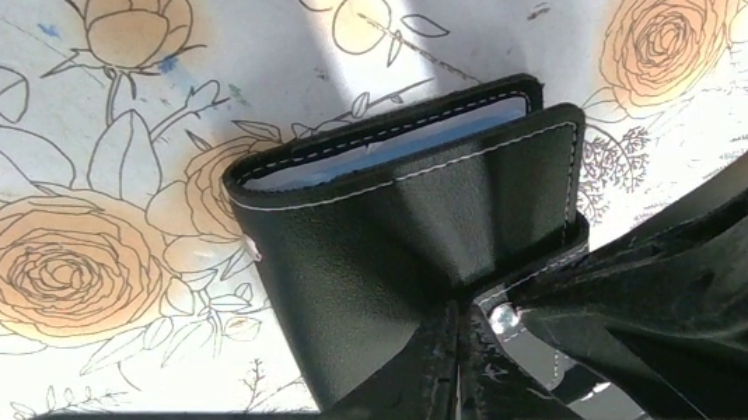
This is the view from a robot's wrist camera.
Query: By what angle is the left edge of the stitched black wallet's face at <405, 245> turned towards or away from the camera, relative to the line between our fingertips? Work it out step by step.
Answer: Normal (right, down, forward): (0.26, 0.55, -0.79)
Line between the fingertips: (0.99, 0.00, -0.15)
Result: towards by 22 deg
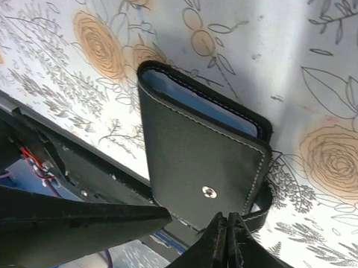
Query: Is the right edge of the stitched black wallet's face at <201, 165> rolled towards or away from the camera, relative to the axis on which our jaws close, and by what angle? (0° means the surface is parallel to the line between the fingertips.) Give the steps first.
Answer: Normal (right, down, forward): (-0.57, 0.59, -0.58)
Line between the fingertips: (0.99, -0.02, -0.16)
Result: towards by 28 deg
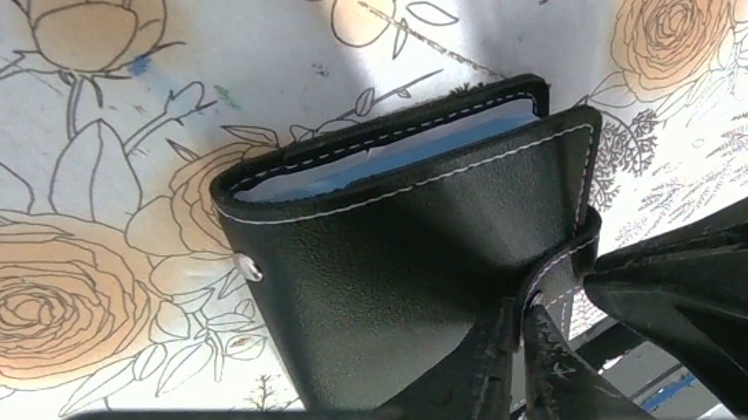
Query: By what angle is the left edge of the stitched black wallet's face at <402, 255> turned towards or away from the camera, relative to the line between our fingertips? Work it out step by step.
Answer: Normal (right, down, forward): (0.33, 0.58, -0.74)
Line between the fingertips: (0.97, 0.00, -0.25)
Result: towards by 30 deg
